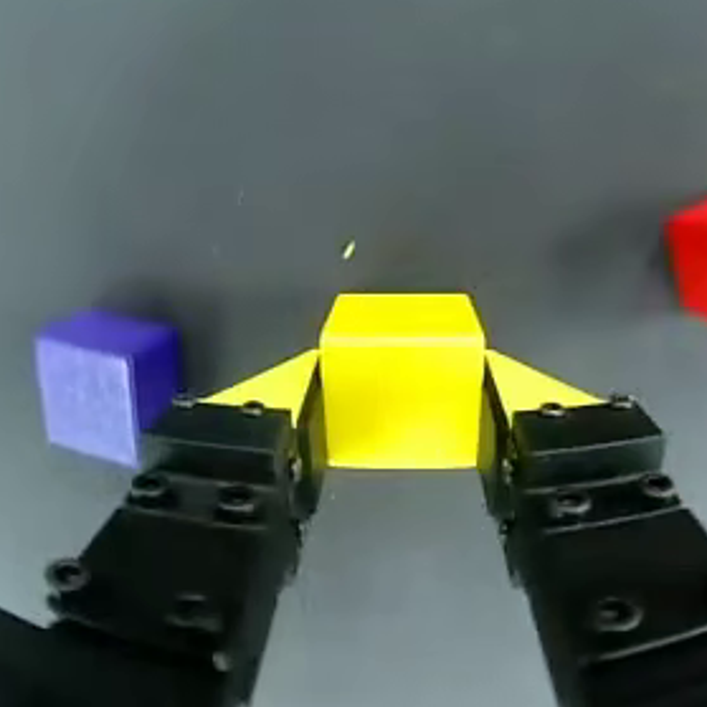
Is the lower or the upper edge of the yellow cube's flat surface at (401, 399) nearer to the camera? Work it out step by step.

Normal (right, down, forward): [-0.10, 0.39, -0.91]
Result: the upper edge

